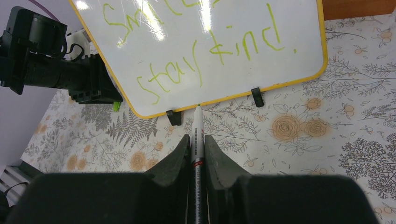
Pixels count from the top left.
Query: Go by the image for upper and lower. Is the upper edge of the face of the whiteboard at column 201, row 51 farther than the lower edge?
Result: no
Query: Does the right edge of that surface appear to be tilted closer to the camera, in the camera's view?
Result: yes
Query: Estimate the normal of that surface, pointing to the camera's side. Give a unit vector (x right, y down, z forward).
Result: x=-0.26, y=0.49, z=-0.83
